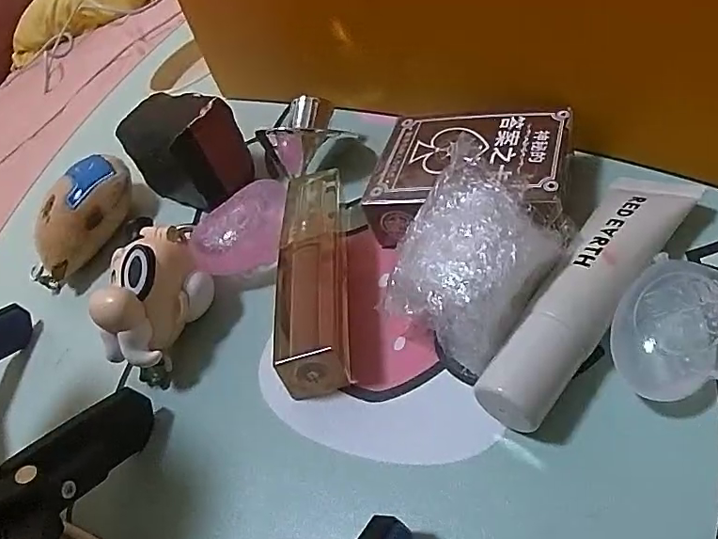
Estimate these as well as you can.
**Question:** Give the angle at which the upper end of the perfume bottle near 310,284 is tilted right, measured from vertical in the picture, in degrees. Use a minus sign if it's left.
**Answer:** -2

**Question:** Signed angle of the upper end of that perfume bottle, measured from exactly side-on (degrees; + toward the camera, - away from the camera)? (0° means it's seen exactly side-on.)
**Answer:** -39

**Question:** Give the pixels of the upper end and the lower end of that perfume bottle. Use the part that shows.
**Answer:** 311,170 and 317,398

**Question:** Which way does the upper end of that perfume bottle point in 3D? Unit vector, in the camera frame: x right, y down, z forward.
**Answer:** [-0.08, -0.78, 0.62]

